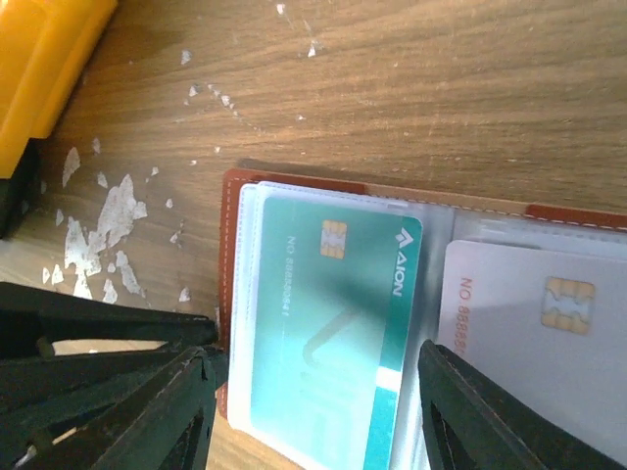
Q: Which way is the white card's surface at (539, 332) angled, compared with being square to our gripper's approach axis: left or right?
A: Left.
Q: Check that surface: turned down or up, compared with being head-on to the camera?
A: Down.
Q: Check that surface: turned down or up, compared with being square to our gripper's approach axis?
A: Up.
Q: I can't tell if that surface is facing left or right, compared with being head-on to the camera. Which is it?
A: Left.
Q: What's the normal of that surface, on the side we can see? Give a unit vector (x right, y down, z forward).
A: (-0.61, 0.08, -0.79)
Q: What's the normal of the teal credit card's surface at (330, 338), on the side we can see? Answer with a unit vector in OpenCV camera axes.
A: (-0.56, 0.08, -0.83)
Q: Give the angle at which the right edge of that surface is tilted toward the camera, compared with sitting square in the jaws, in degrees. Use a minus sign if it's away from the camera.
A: 33
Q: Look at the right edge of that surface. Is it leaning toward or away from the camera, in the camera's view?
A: Toward the camera.
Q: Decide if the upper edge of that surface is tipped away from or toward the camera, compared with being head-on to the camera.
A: Toward the camera.
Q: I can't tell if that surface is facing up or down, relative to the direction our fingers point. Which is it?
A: Up.
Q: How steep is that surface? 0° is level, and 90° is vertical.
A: 1°.
